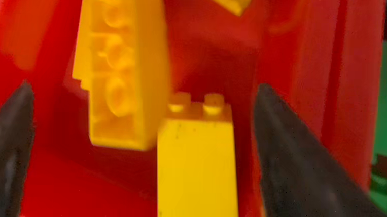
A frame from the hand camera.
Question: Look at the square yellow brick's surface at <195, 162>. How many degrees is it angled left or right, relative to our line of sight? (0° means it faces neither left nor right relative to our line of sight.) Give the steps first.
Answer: Normal (right, down, forward): [-0.07, 0.22, -0.97]
Result: 4° left

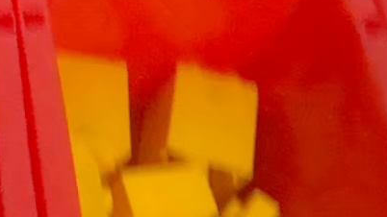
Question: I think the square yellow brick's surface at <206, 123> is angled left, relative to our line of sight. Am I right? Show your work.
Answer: Normal (right, down, forward): [0.41, -0.54, -0.73]
Result: Nope

